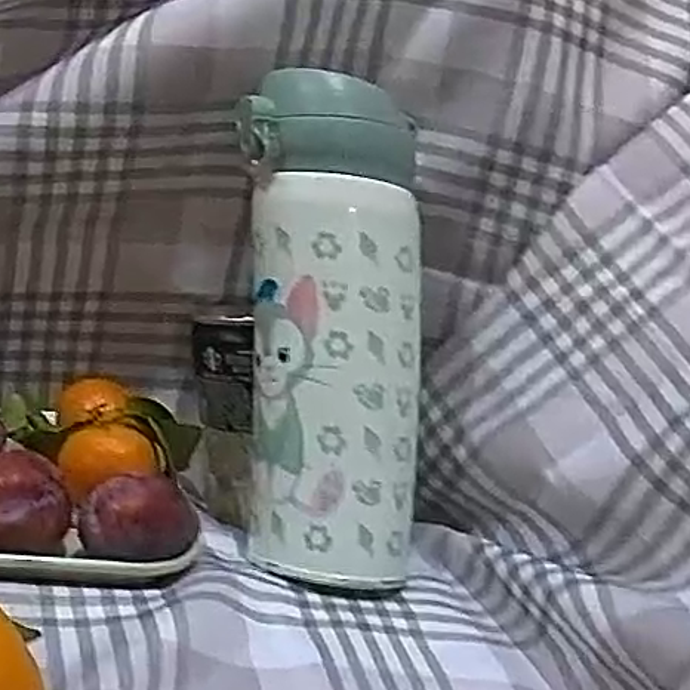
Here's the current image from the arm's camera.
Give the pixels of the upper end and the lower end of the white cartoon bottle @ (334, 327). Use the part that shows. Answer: (319, 67) and (326, 590)
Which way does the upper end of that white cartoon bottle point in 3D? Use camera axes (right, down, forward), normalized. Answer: [0.05, -1.00, 0.04]
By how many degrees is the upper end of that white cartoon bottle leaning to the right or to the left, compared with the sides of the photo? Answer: left by 1°
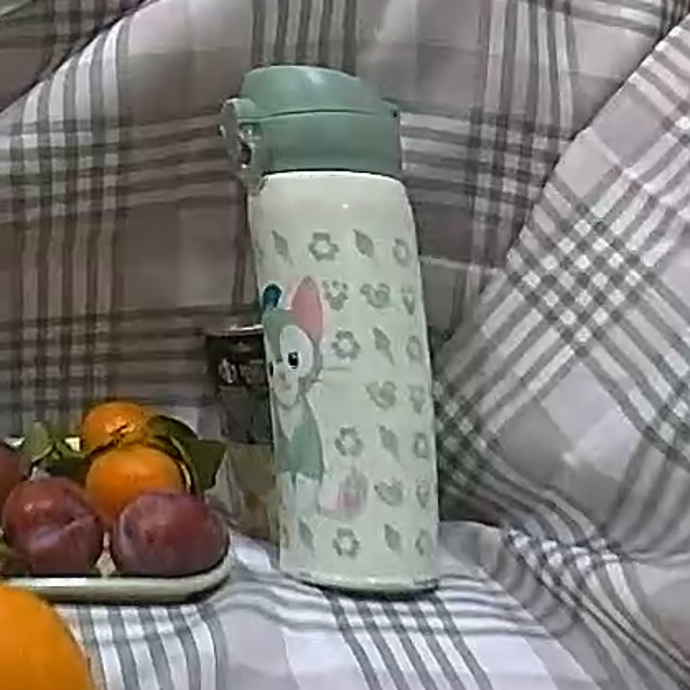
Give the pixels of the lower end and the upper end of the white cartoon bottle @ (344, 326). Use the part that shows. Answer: (373, 592) and (288, 65)
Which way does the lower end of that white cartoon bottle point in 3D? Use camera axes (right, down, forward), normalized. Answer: [0.09, 1.00, -0.03]
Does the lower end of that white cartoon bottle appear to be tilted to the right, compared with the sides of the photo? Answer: yep
